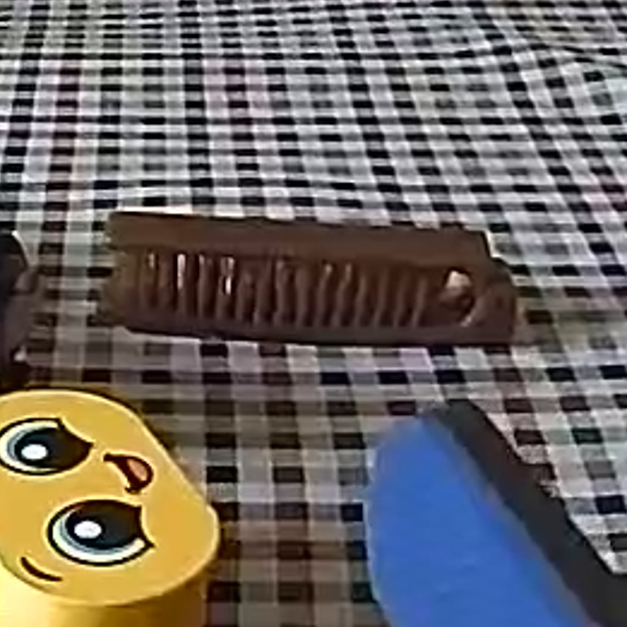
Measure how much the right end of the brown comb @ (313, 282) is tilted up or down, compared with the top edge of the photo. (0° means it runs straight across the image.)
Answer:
2 degrees down
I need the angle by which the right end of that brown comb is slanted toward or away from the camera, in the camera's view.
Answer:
5 degrees away
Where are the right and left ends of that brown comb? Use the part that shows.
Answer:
(521, 289) and (104, 272)
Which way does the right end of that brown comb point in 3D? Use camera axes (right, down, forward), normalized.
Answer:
[0.99, 0.06, 0.08]
